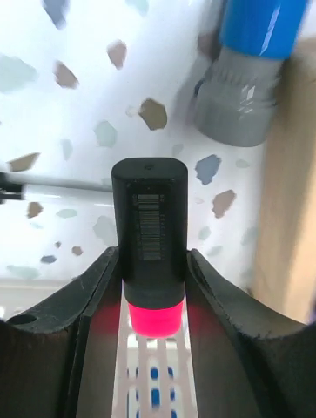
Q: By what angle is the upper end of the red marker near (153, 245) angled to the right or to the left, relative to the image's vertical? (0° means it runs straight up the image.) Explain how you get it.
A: Ends: upper (149, 157); lower (157, 337)
Result: to the left by 3°
